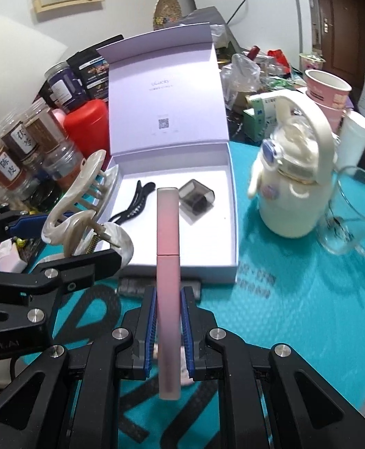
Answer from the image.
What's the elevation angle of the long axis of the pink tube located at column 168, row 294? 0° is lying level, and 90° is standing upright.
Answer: 19 degrees
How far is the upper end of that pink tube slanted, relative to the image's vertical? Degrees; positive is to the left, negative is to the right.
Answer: 1
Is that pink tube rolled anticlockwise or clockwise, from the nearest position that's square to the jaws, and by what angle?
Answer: anticlockwise by 1 degree
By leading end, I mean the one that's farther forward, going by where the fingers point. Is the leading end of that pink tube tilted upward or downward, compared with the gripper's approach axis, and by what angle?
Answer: up by 66 degrees
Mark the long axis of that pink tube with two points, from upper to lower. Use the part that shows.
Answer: column 167, row 188 and column 170, row 400
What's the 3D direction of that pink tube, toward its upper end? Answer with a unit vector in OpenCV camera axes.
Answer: (-0.03, -0.98, 0.21)
